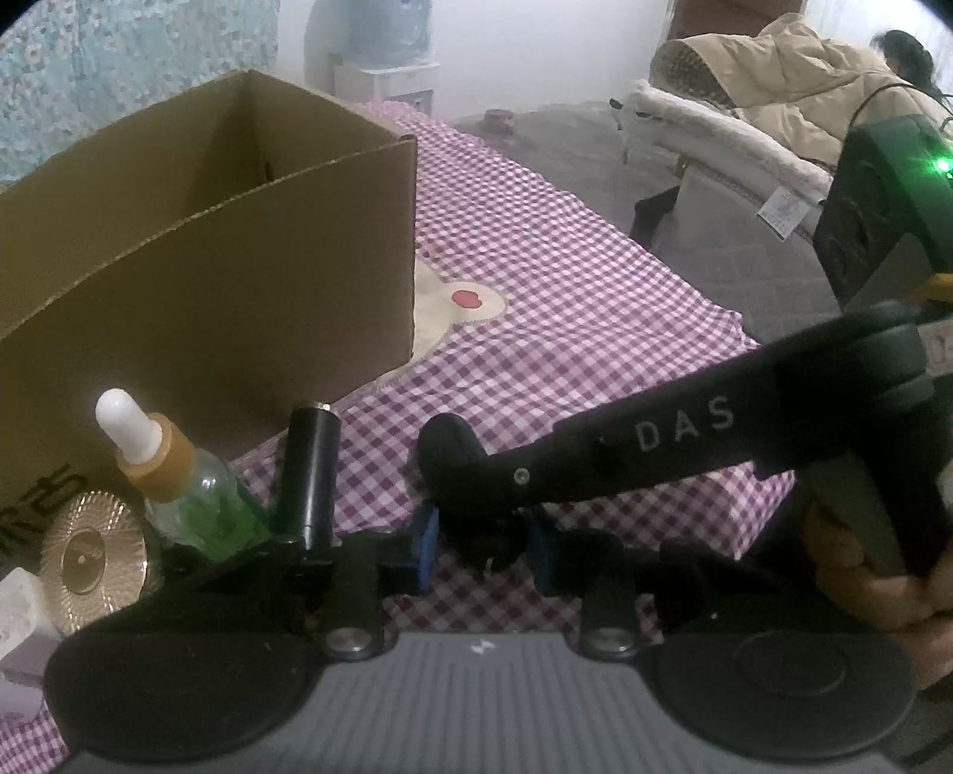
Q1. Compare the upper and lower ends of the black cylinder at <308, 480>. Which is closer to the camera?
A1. Lower

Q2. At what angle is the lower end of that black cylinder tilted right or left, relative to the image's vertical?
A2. Left by 4°

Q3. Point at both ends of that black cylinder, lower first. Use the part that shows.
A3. <304, 558> and <316, 402>

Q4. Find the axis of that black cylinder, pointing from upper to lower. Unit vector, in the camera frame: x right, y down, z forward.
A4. [0.10, 0.81, -0.58]

